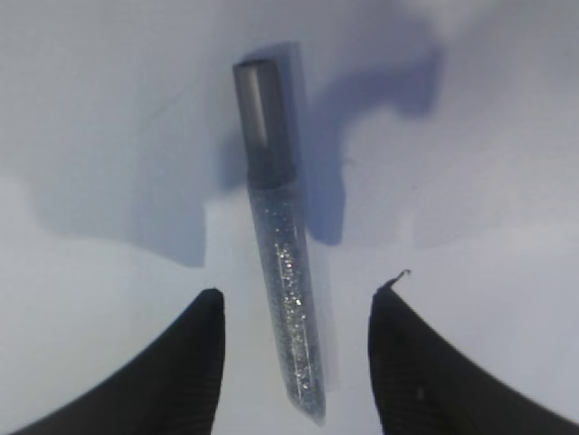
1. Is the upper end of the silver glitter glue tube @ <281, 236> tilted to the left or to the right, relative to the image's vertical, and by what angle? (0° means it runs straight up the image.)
8° left
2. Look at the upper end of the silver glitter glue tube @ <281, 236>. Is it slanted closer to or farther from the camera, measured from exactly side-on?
Closer
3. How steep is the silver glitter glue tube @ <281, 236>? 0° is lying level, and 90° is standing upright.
1°
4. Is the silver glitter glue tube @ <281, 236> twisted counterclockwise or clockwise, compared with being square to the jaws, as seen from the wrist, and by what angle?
7° CCW
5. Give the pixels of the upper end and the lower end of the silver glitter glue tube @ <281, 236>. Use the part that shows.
<255, 60> and <309, 425>
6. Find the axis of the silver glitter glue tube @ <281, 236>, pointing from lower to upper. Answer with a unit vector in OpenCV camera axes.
[-0.12, -0.88, -0.46]
